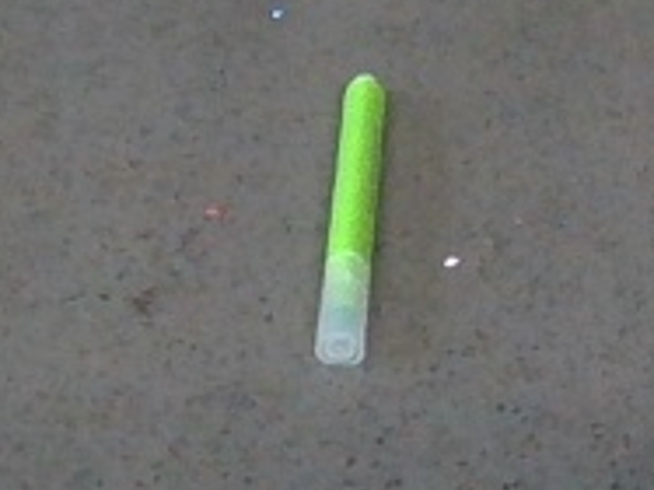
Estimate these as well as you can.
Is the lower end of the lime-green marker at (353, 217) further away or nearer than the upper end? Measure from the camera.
nearer
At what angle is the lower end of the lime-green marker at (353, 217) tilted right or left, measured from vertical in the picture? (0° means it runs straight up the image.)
left by 6 deg
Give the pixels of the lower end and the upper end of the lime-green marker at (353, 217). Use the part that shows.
(338, 365) and (367, 75)
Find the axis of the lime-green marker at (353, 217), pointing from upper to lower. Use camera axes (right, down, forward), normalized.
[-0.09, 0.73, -0.68]
